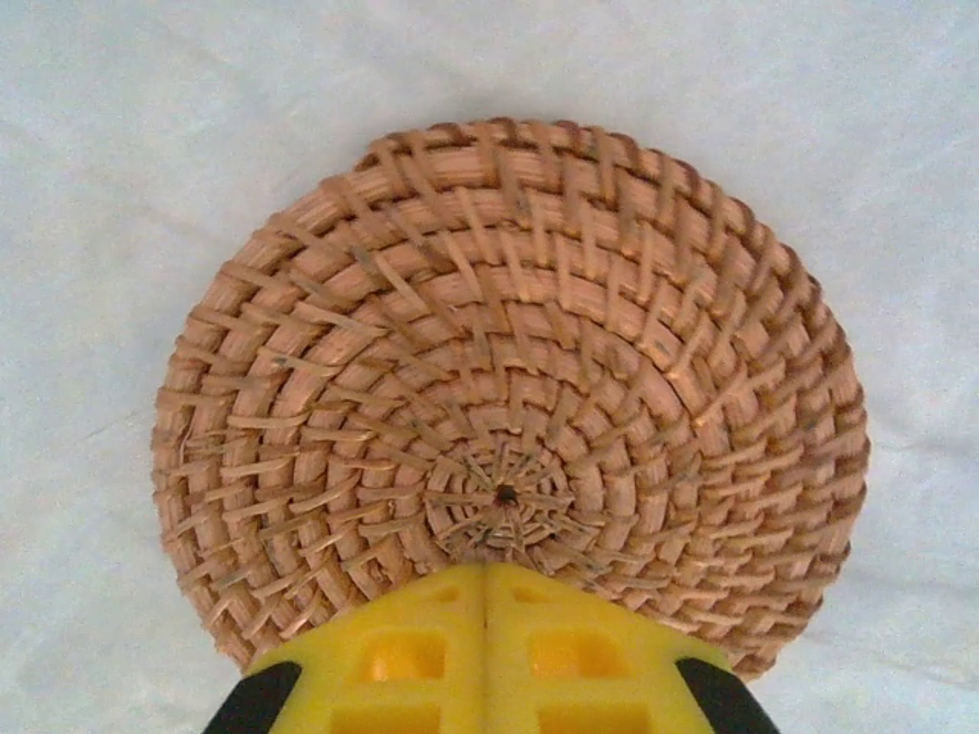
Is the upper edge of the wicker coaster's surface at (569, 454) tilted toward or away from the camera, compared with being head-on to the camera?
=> toward
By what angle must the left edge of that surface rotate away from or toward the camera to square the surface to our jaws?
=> 0°
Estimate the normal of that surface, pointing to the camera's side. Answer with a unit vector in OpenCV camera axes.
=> (0.02, 0.29, -0.96)
